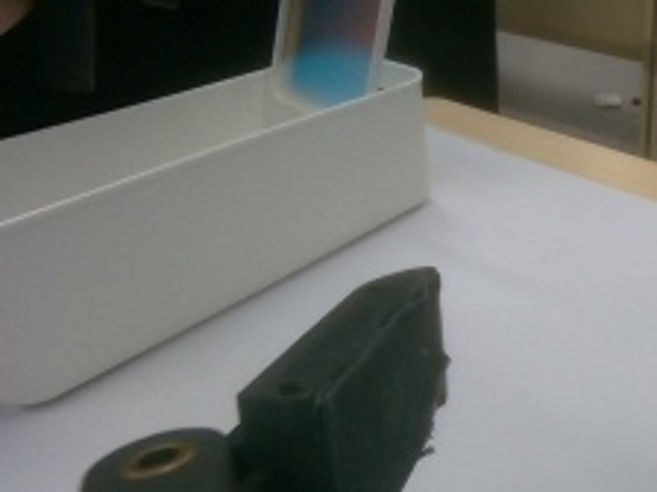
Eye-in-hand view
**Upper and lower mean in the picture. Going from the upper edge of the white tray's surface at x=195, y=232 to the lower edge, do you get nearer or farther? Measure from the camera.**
farther

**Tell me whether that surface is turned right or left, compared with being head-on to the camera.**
right

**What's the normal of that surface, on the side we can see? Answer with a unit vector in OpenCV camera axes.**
(0.59, 0.33, -0.73)

